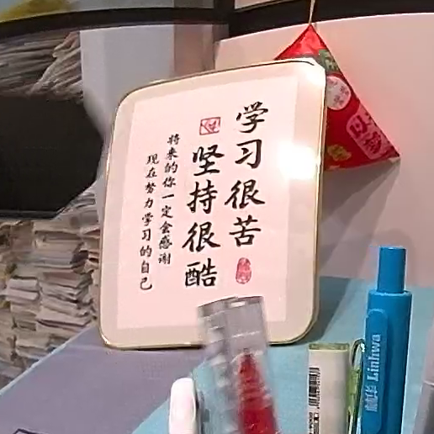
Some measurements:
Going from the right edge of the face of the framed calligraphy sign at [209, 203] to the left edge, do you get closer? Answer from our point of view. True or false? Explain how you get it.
Normal (right, down, forward): (-0.37, -0.22, -0.90)
Result: false

